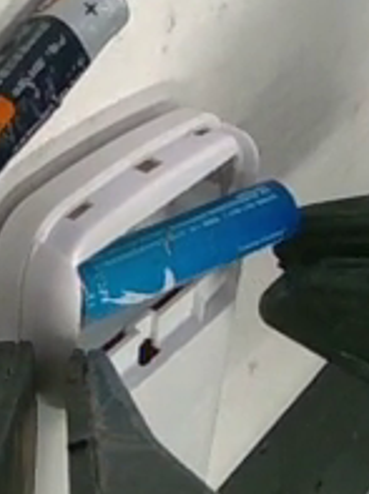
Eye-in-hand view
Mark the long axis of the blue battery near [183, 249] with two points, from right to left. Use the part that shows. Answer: [294, 202] and [73, 295]
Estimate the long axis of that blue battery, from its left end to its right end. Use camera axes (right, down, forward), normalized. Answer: x=0.75, y=-0.32, z=0.58
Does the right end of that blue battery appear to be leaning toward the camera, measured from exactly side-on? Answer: No.
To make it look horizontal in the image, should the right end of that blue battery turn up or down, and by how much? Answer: Turn it down by 23°.
